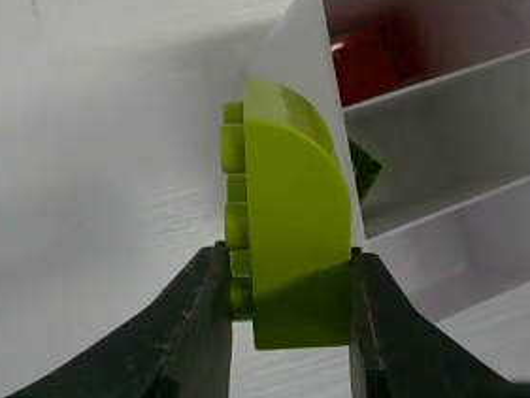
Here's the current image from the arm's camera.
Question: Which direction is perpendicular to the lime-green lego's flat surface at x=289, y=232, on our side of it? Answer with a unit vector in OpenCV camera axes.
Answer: x=-0.01, y=0.31, z=-0.95

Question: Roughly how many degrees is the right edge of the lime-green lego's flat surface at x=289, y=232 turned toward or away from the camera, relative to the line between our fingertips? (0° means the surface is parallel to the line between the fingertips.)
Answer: 4° away

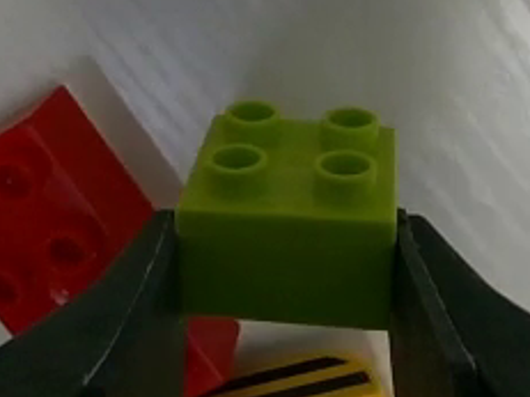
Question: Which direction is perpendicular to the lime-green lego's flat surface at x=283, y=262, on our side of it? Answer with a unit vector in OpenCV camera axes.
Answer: x=-0.13, y=0.55, z=-0.82

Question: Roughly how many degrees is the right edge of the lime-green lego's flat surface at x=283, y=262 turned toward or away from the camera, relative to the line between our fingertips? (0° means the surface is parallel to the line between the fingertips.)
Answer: 6° toward

